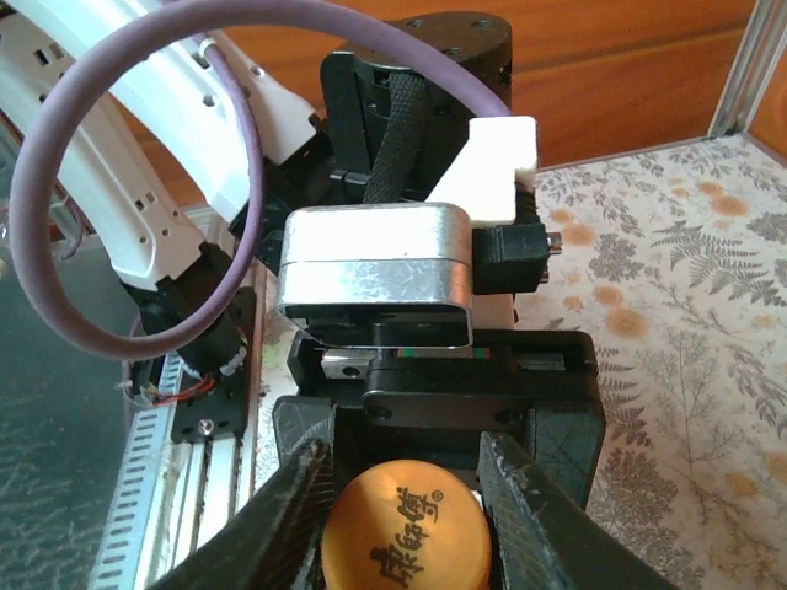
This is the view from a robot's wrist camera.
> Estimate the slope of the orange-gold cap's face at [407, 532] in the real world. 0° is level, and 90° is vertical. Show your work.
Normal (right, down, forward): (-0.14, -0.58, -0.80)
Up: (-0.12, -0.69, -0.71)
Result: 8°.
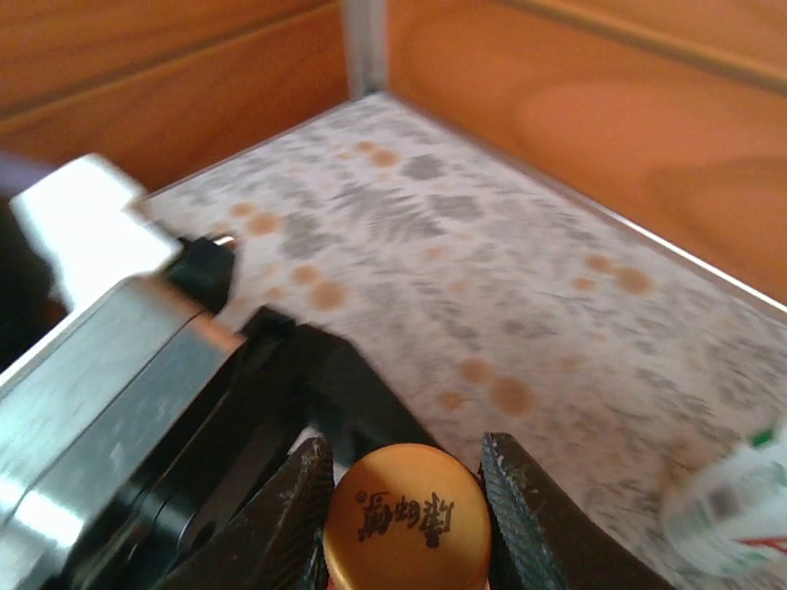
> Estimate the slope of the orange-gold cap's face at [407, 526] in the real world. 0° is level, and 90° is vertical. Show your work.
Normal (right, down, forward): (0.00, -0.63, -0.77)
Up: (-0.03, -0.64, -0.77)
Result: 1°.
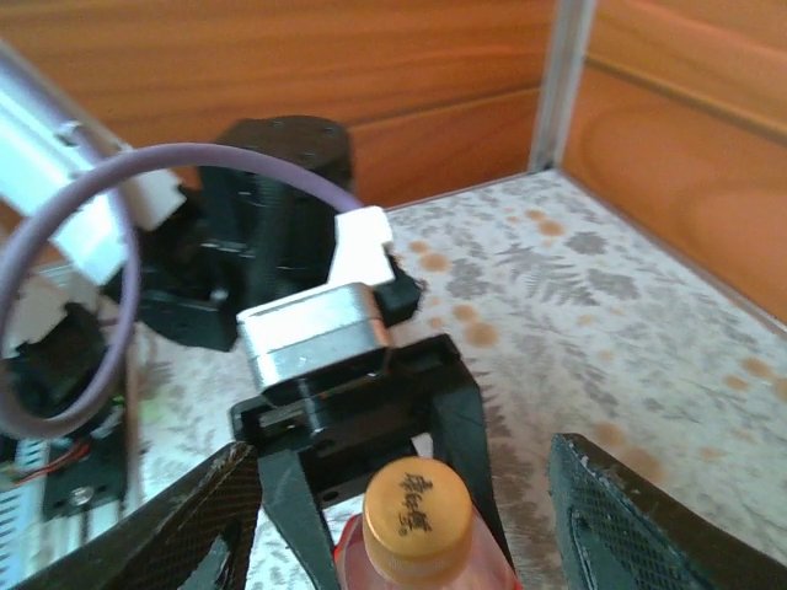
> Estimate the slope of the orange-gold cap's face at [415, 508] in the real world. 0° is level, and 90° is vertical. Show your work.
Normal (right, down, forward): (-0.04, -0.76, -0.65)
Up: (-0.03, -0.74, -0.67)
Result: 2°.
